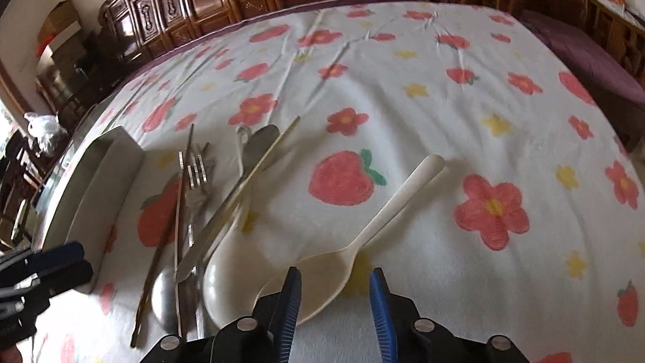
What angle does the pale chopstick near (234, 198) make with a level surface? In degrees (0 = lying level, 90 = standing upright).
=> 0°
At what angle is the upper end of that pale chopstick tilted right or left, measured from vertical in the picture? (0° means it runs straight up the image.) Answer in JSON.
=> {"direction": "right", "degrees": 36}
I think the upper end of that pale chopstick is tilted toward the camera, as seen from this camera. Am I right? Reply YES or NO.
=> NO
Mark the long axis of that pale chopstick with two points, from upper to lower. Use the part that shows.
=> (299, 117) and (178, 283)
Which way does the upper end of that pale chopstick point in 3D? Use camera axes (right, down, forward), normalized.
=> (0.50, -0.76, 0.42)
